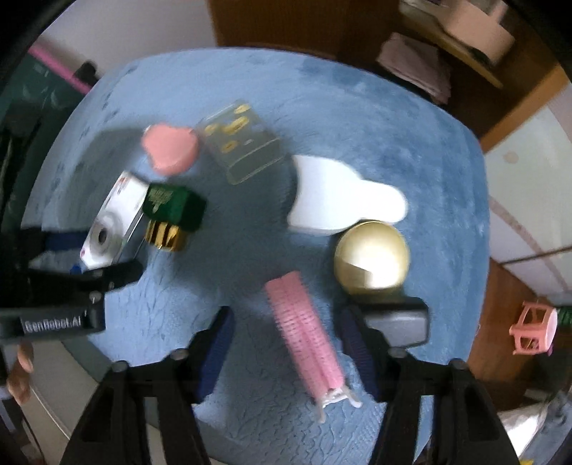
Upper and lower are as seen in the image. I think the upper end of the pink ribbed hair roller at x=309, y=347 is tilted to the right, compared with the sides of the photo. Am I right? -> No.
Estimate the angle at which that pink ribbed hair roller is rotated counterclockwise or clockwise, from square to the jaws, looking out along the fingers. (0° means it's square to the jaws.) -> 24 degrees CCW.
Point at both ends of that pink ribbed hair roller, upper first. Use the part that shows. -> x=280, y=276 and x=339, y=416
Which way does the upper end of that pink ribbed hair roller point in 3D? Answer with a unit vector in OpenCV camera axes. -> x=-0.37, y=-0.89, z=0.24
